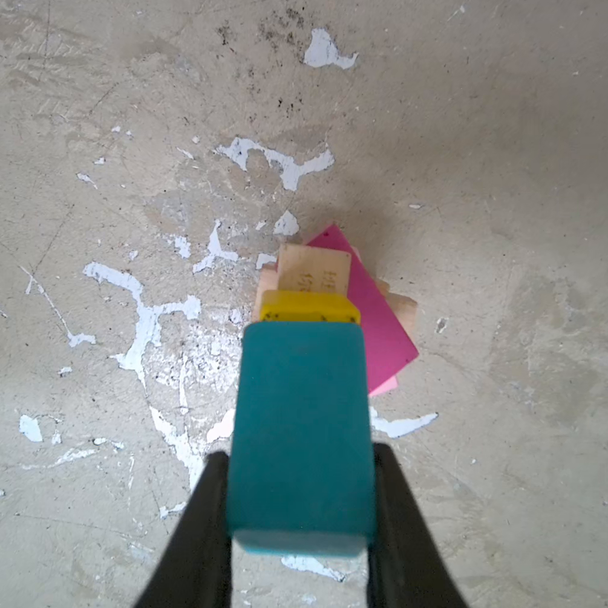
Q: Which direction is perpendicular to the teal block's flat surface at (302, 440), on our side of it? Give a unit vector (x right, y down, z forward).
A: x=0.02, y=-0.49, z=-0.87
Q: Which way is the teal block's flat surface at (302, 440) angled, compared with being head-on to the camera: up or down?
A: Up.
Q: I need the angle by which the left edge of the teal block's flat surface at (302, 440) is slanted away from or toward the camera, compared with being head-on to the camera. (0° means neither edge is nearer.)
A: Toward by 1 deg.
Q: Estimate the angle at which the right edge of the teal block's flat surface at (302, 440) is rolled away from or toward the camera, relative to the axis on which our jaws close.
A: Toward by 1 deg.
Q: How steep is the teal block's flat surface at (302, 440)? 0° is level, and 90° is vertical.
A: 40 deg.
